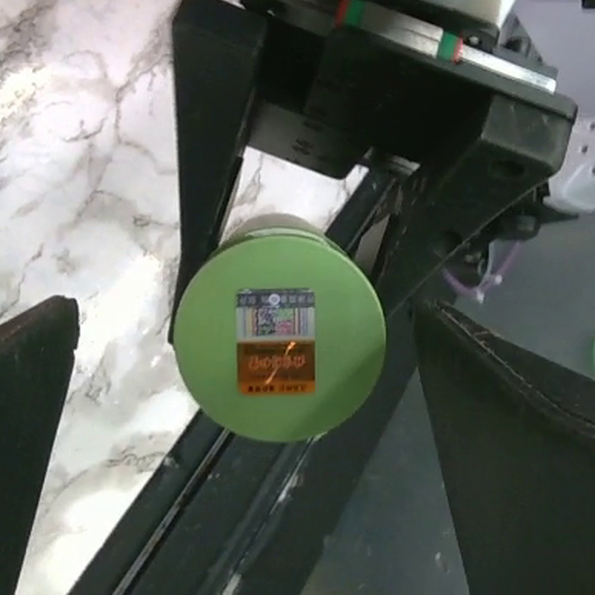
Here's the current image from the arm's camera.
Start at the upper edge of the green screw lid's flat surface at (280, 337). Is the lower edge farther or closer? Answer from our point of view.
Farther.
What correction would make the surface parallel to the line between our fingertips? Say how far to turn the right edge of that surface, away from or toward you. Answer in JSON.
{"turn": "toward", "degrees": 3}
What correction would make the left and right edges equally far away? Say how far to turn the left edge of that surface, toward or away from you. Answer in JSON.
{"turn": "away", "degrees": 4}
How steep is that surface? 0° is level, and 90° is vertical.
34°.
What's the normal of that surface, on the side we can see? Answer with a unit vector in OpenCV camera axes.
x=0.09, y=0.15, z=-0.98
